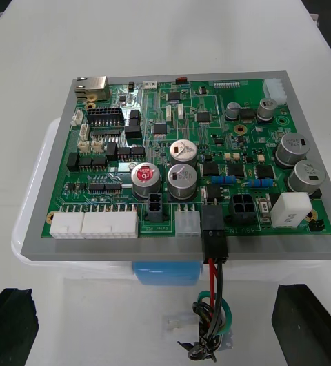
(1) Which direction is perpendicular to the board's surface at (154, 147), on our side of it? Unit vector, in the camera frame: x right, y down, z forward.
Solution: [-0.05, -0.53, -0.85]
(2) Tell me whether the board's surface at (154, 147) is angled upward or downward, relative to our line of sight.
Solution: upward
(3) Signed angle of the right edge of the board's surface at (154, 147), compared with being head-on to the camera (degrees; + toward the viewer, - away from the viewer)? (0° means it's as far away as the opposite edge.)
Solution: 6
